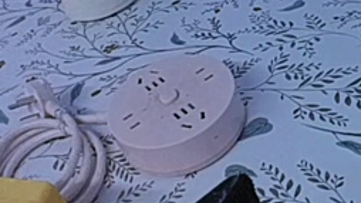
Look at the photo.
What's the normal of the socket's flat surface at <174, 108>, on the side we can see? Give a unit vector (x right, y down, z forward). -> x=-0.32, y=-0.74, z=-0.59
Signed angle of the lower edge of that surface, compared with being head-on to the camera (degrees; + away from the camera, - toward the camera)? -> -51
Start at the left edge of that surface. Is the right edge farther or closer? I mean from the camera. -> closer
